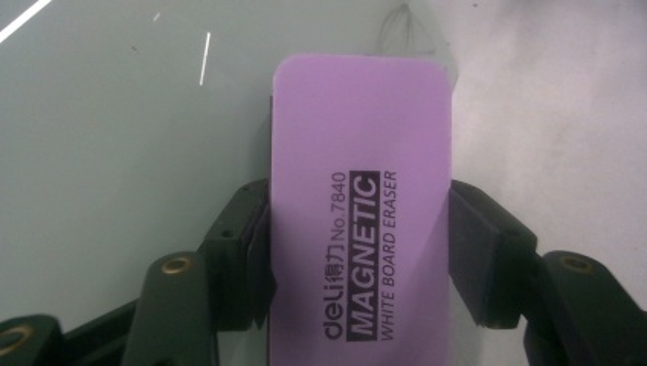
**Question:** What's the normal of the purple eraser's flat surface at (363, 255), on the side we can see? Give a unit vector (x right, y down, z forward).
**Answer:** [0.09, -0.09, -0.99]

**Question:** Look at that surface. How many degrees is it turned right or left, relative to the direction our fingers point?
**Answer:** right by 6 deg

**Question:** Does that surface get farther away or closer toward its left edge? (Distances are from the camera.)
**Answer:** closer

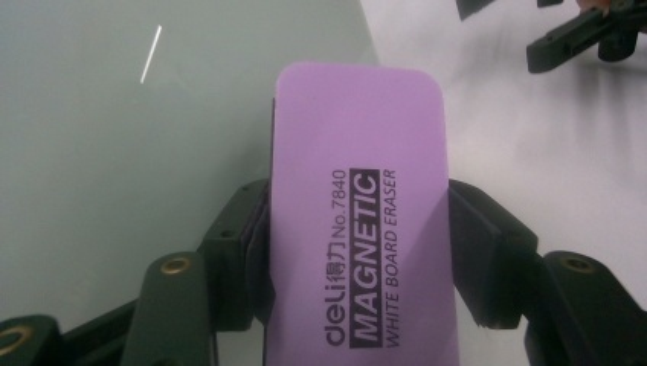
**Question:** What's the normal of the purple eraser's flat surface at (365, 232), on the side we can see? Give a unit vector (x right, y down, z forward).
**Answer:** [0.09, -0.20, -0.98]

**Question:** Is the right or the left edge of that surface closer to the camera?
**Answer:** left

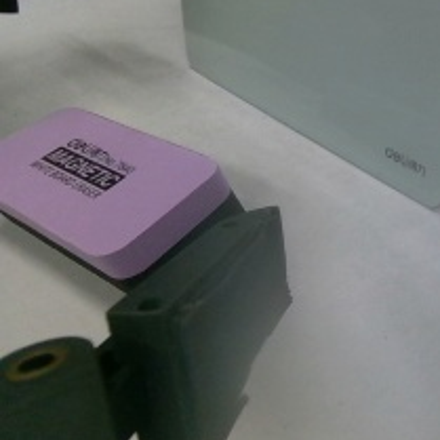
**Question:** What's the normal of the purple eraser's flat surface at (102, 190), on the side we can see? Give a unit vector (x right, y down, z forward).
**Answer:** [-0.40, -0.66, -0.63]

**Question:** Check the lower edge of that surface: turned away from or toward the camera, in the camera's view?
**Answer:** toward

